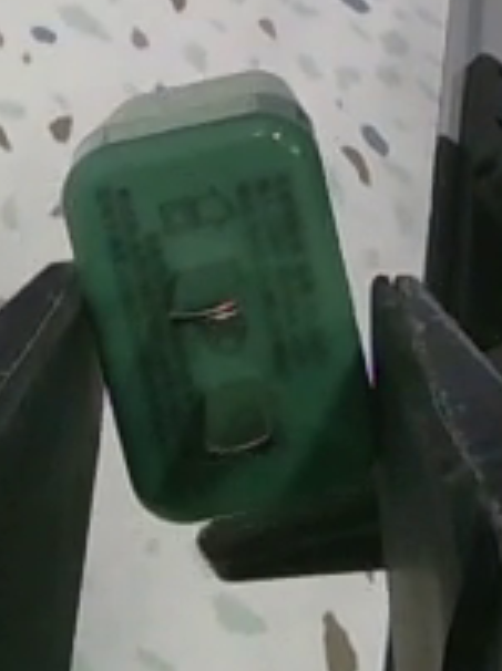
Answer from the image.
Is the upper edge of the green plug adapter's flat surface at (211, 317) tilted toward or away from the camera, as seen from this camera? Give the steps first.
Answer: Normal (right, down, forward): (0.00, 0.29, -0.96)
Result: toward
